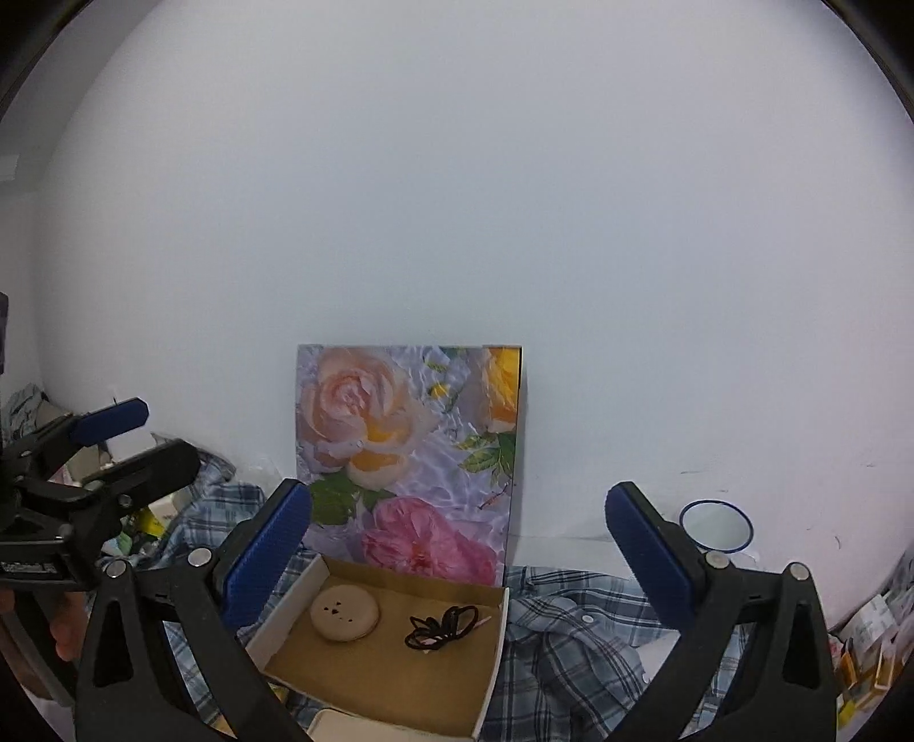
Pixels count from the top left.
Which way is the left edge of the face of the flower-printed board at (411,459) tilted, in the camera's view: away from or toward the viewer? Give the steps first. Normal (right, down, forward): x=-0.28, y=-0.04, z=-0.96
Result: away
